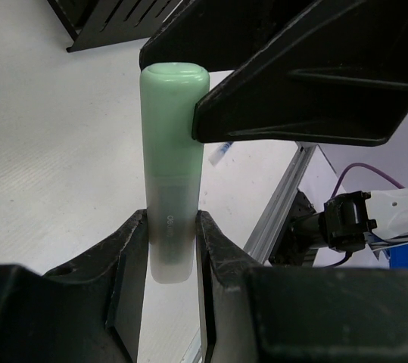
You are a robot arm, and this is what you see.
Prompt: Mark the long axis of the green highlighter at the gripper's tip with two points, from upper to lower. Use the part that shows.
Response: 171,62 and 171,283

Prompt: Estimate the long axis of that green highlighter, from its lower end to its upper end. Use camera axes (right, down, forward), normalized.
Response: (0.07, -0.79, -0.60)

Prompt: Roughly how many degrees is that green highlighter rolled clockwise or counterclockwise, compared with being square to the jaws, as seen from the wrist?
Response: 2 deg CW

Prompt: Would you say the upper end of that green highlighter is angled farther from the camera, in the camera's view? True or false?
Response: false

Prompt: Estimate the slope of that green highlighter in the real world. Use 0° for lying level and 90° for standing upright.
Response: 44 deg

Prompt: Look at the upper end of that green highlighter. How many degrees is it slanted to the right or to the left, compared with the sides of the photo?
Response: 0 deg

